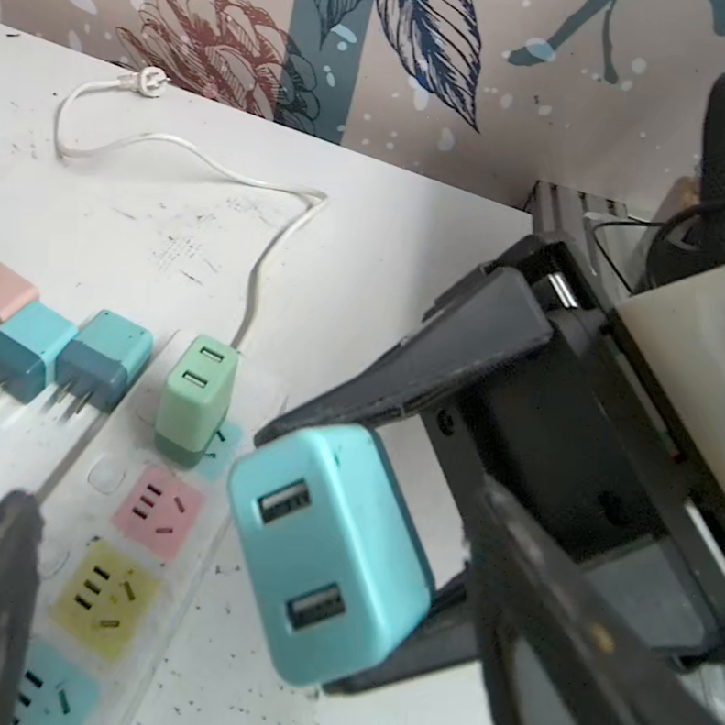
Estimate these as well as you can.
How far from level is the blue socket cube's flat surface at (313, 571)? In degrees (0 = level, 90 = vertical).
54°
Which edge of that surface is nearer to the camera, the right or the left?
Right
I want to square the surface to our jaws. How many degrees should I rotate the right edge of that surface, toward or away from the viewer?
Turn it away from the viewer by 26°
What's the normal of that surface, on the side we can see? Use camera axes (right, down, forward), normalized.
[-0.26, 0.04, -0.96]
